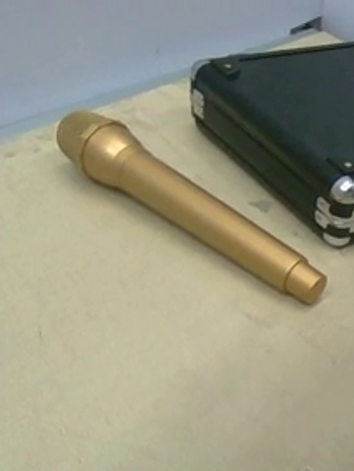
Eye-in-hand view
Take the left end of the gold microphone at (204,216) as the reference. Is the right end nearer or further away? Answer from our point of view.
Nearer.

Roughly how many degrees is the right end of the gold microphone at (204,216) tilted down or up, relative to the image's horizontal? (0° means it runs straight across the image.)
Down by 33°.

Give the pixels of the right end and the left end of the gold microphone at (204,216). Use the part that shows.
(321,293) and (60,122)

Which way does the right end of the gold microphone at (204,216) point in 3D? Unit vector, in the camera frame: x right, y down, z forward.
[0.70, 0.48, -0.52]

